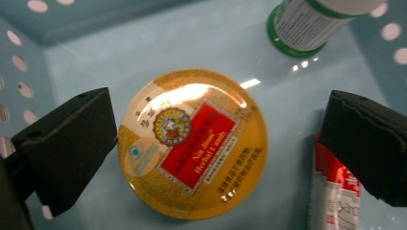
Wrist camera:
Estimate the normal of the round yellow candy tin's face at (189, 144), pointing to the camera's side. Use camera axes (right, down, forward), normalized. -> [0.01, -0.14, -0.99]
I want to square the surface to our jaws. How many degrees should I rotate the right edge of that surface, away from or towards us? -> turn it 1° towards us
